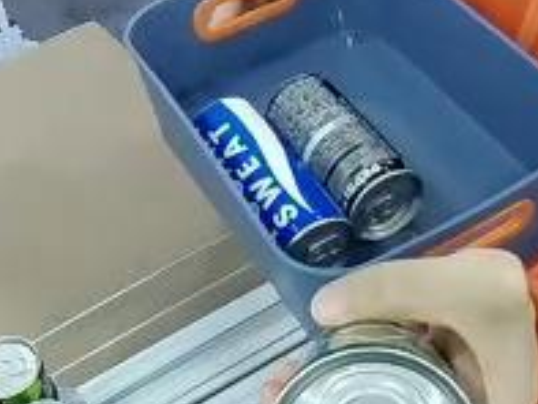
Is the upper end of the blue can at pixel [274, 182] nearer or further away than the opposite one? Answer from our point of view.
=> Further away.
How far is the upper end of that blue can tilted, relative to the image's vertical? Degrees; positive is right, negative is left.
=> -38
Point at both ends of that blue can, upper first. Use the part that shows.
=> [211, 103] and [337, 263]
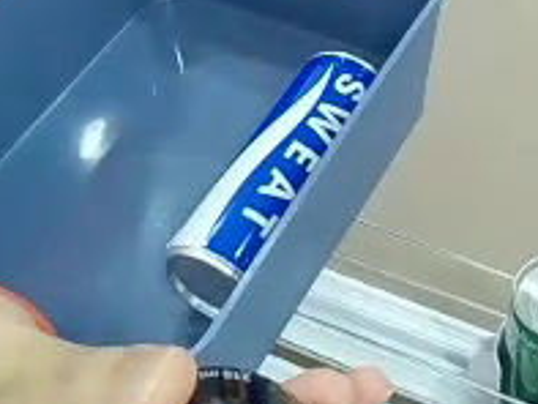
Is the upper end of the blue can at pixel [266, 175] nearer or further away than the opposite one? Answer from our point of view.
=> Further away.
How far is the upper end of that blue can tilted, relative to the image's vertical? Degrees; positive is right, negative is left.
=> 35
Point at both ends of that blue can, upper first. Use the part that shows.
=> [352, 52] and [180, 297]
